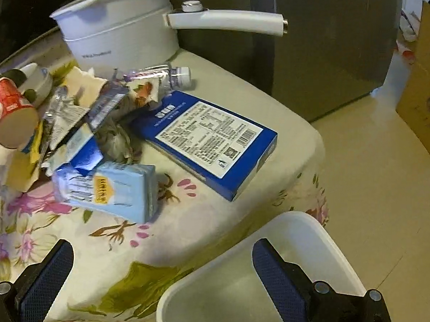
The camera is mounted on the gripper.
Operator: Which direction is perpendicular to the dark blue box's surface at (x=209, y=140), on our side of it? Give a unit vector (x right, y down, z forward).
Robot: x=-0.06, y=-0.58, z=-0.81
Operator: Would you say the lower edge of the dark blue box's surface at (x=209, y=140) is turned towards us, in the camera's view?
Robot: yes
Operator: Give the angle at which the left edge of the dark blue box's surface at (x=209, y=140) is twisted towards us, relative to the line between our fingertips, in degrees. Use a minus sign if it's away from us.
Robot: -15
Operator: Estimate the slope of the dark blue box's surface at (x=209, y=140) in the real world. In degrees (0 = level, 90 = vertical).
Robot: 2°
